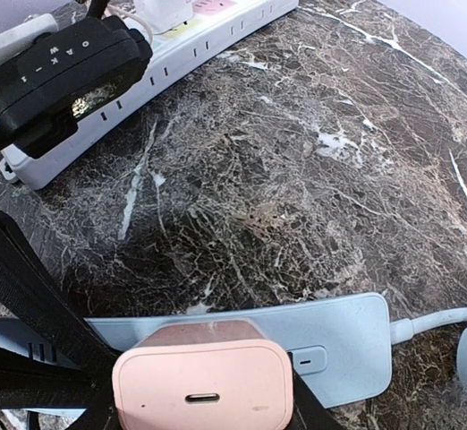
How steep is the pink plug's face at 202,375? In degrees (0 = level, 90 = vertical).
9 degrees

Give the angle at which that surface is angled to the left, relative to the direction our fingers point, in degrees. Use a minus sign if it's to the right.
3

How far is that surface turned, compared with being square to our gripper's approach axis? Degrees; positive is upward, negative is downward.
43

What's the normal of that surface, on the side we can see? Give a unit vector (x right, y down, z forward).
[0.05, -0.30, -0.95]

